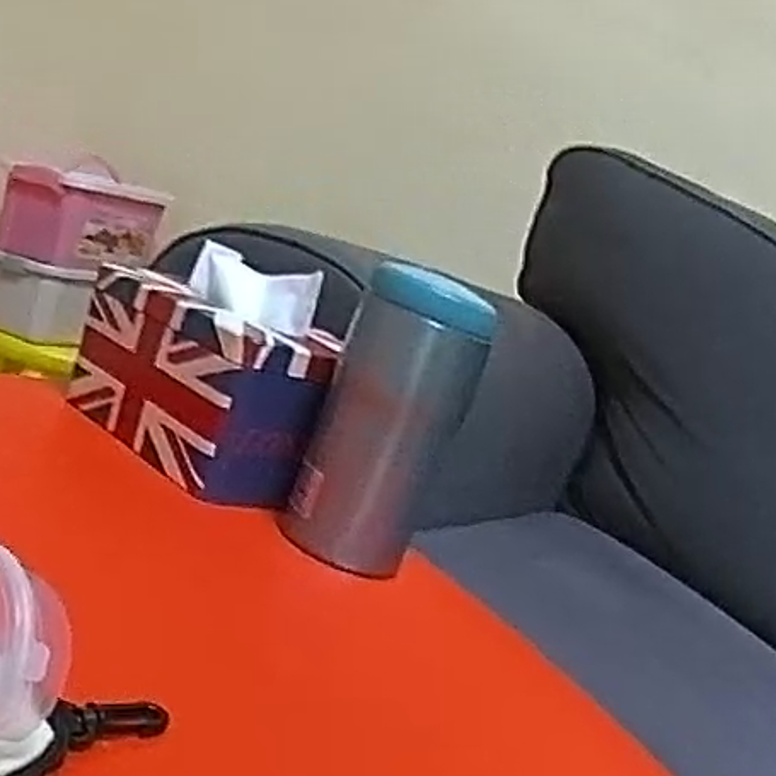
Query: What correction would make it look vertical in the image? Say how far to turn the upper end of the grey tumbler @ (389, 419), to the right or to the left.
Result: turn it left by 22 deg
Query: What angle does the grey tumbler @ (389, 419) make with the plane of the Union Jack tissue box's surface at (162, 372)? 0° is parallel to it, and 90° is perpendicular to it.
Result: 1 deg
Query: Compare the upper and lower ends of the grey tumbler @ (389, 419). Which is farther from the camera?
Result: lower
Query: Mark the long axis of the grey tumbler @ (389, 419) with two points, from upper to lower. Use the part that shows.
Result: (446, 276) and (330, 563)
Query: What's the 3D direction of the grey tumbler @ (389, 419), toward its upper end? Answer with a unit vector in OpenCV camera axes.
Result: x=0.38, y=-0.91, z=-0.15
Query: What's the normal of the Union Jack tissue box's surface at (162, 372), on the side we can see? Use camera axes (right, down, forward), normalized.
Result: x=-0.69, y=-0.15, z=-0.71
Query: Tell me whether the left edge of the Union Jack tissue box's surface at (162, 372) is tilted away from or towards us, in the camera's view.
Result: away
